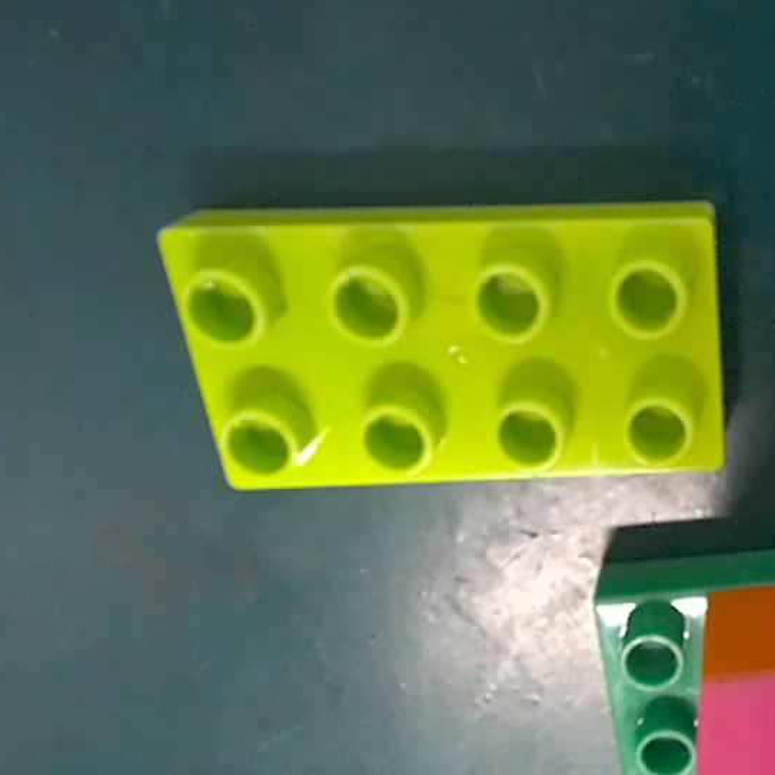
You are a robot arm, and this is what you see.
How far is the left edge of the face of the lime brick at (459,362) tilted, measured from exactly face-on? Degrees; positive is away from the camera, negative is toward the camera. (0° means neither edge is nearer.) 17
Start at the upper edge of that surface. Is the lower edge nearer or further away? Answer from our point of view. Further away
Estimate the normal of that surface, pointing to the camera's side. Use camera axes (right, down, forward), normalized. x=-0.33, y=0.29, z=-0.90
